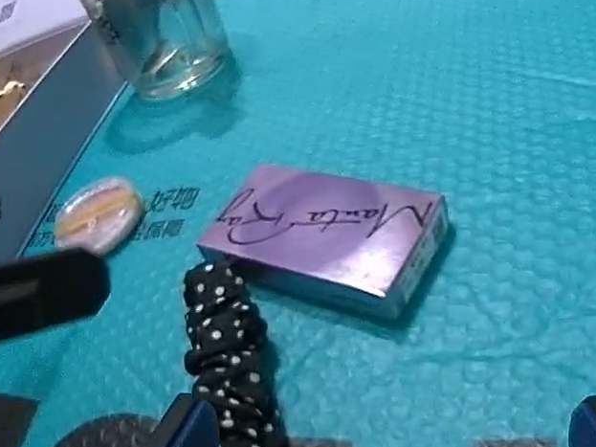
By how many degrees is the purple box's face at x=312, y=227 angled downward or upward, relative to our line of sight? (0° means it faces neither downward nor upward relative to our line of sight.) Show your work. Normal (right, down, forward): x=-0.35, y=-0.66, z=-0.67
Result: 44° upward
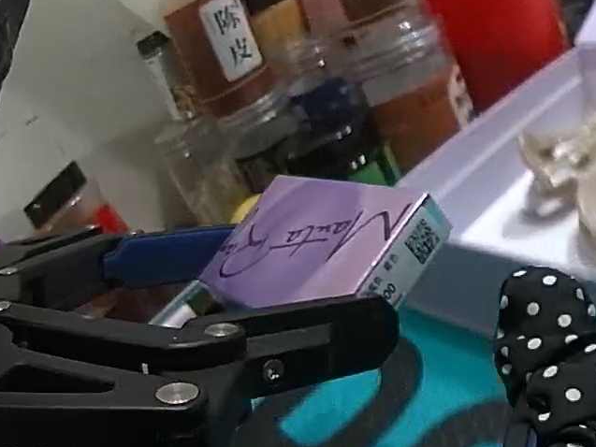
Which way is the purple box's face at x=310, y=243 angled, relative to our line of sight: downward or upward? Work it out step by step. Normal (right, down, forward): x=-0.63, y=-0.64, z=-0.44
Result: upward
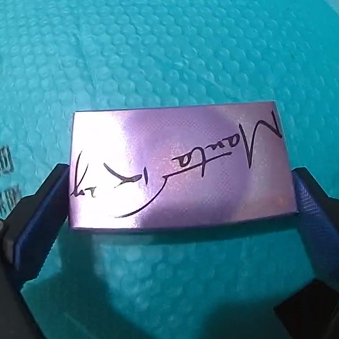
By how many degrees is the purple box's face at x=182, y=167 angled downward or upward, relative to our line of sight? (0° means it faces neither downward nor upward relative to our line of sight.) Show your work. Normal (right, down, forward): x=-0.01, y=-0.20, z=-0.98
Result: 12° upward
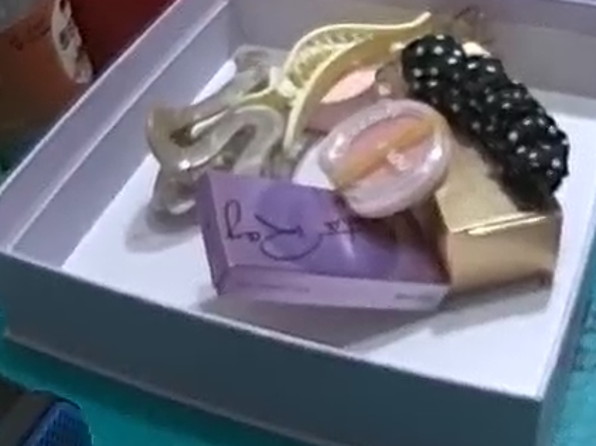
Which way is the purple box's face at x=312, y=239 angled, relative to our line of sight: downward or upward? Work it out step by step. Normal (right, down, forward): x=0.35, y=-0.70, z=-0.62
Result: upward
